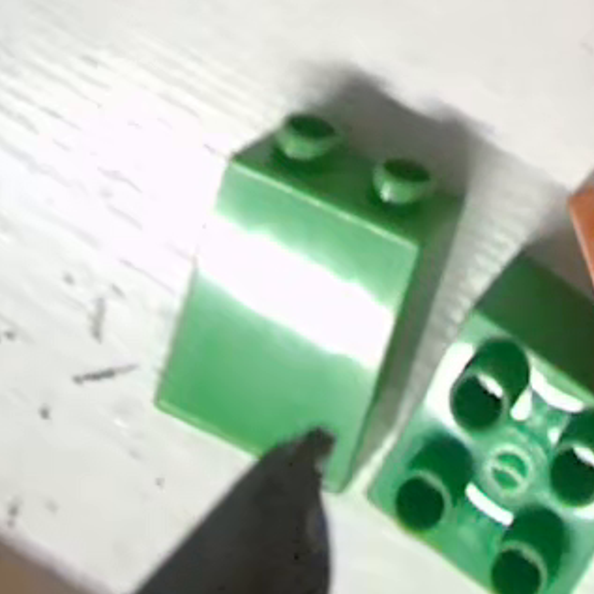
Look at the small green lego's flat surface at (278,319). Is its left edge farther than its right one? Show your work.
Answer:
Normal (right, down, forward): [-0.46, 0.36, -0.81]
Result: Yes
